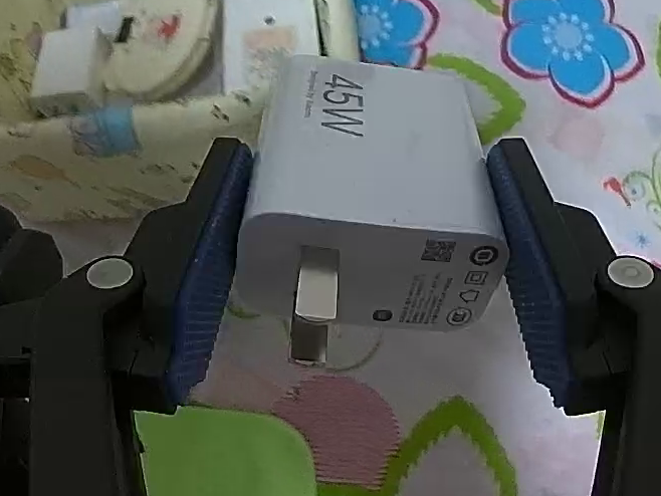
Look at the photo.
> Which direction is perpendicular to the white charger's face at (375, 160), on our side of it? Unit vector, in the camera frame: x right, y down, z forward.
x=0.11, y=-0.63, z=-0.77
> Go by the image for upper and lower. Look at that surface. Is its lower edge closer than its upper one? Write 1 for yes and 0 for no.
1
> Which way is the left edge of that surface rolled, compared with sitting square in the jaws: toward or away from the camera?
Toward
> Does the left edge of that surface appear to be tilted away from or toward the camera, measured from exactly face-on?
Toward
